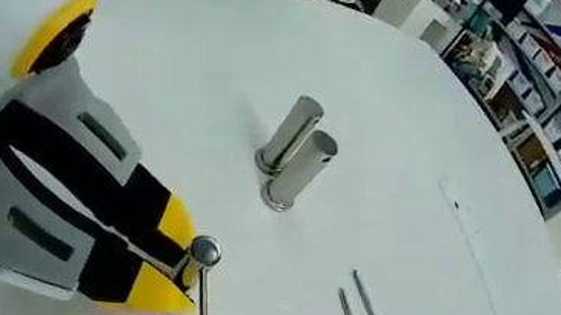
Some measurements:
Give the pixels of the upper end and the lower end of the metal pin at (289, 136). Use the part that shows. (315, 101) and (261, 171)
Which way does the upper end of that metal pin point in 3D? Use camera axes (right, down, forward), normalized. [0.48, -0.59, -0.64]
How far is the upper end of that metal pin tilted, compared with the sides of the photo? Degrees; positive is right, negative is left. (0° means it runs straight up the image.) 37
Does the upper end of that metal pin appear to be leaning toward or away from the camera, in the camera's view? toward
